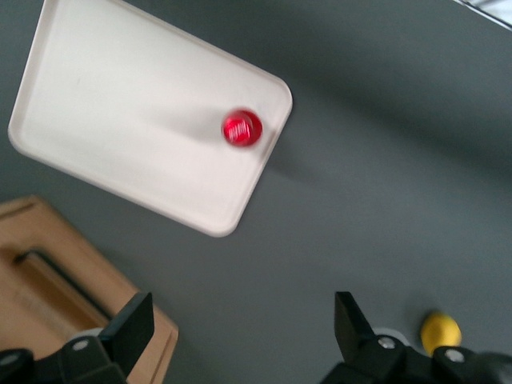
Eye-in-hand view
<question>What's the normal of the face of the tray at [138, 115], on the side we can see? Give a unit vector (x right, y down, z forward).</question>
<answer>[0.01, 0.23, -0.97]</answer>
